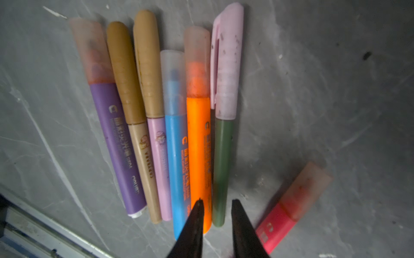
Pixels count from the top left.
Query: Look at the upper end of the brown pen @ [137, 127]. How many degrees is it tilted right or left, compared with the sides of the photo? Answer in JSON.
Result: {"direction": "left", "degrees": 12}
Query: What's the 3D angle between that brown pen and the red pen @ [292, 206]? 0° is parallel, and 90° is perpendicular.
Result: 35 degrees
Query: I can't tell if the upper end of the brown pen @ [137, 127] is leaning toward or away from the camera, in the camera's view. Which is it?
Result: Toward
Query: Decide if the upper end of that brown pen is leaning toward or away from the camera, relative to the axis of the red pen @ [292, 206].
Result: Away
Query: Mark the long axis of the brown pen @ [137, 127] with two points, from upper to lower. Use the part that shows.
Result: [115, 21] and [157, 223]
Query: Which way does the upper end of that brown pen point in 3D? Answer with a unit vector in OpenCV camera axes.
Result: x=-0.10, y=-0.96, z=-0.27
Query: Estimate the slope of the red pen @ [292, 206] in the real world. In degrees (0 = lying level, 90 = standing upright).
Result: 3 degrees
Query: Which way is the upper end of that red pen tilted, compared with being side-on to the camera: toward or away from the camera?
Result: Toward
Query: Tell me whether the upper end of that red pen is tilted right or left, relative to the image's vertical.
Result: Right
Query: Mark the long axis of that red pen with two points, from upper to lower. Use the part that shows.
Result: [323, 168] and [260, 244]
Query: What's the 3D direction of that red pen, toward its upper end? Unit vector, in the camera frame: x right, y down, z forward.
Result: x=0.49, y=-0.82, z=-0.28
